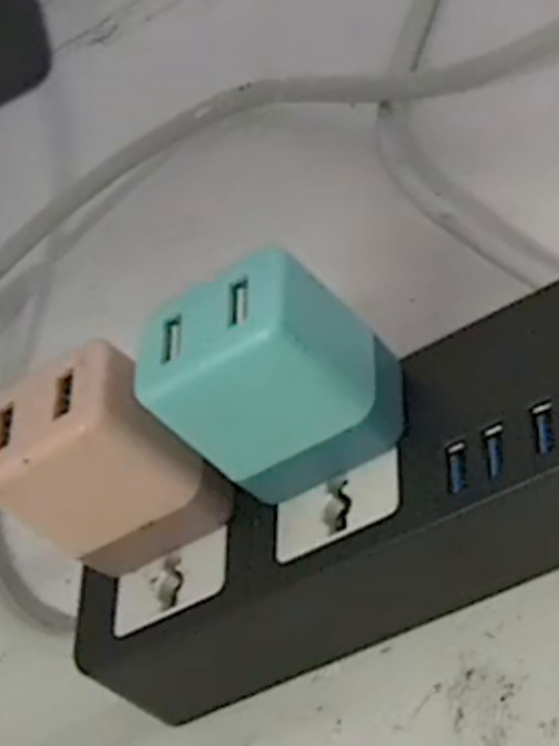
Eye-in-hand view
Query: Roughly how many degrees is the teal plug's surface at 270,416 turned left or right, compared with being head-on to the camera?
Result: left by 5°
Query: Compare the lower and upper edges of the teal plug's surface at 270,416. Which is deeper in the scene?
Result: lower
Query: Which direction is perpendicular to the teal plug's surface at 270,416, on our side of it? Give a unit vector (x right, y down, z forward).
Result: (-0.05, 0.76, -0.65)
